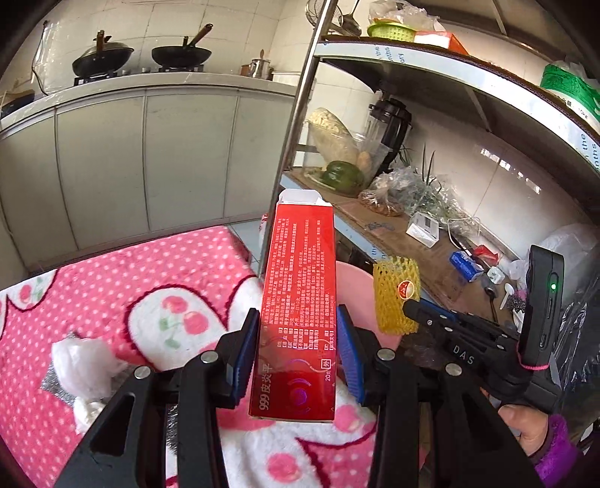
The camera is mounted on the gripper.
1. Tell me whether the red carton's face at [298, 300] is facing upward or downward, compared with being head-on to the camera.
up
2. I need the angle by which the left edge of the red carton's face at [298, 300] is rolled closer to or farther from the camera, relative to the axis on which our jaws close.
0 deg
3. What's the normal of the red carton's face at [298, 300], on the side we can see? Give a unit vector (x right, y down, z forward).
(0.01, -0.61, -0.79)
